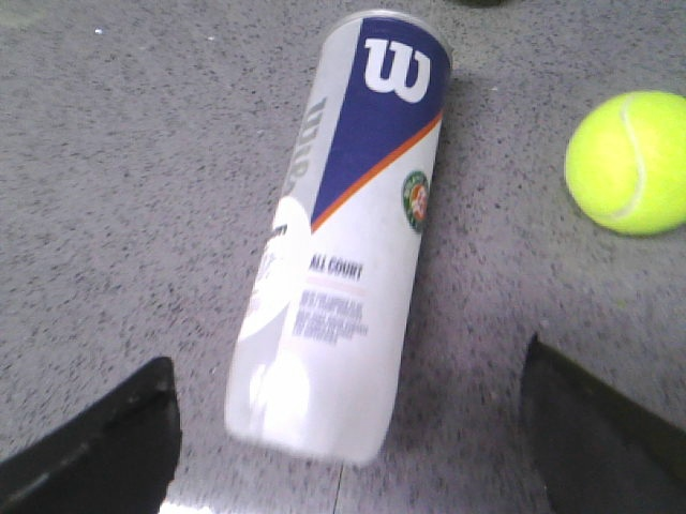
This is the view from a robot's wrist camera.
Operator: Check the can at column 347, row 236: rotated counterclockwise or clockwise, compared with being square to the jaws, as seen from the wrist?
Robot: CW
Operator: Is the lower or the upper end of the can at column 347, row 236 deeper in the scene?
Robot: the upper end
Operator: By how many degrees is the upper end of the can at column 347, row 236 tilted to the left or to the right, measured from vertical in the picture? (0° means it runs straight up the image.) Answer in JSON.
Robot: {"direction": "right", "degrees": 14}
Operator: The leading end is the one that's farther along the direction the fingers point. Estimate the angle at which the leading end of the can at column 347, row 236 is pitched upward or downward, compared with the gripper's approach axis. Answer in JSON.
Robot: {"direction": "up", "degrees": 50}
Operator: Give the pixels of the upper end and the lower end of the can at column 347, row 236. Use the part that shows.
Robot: column 401, row 13 and column 294, row 454
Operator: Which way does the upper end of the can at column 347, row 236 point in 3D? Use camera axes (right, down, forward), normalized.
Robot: [0.22, -0.93, 0.30]
